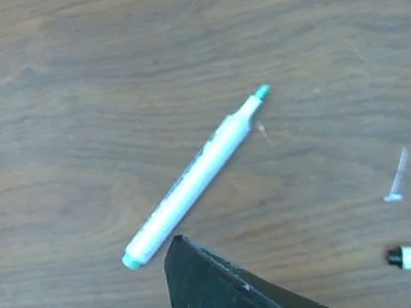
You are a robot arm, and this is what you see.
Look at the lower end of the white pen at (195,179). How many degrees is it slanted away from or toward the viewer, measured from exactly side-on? away from the viewer by 7°
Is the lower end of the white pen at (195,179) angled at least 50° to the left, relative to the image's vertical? no
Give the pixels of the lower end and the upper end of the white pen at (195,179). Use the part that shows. (127,266) and (267,85)
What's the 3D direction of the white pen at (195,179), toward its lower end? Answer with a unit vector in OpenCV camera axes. x=-0.58, y=0.81, z=0.08
